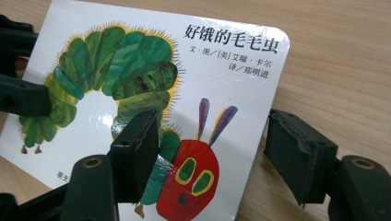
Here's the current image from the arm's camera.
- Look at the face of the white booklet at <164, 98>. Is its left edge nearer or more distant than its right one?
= More distant
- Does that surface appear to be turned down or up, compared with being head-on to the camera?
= Up
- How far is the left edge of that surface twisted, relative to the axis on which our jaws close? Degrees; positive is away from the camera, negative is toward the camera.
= 19
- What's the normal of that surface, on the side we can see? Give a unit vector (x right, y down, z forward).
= [-0.31, -0.15, -0.94]
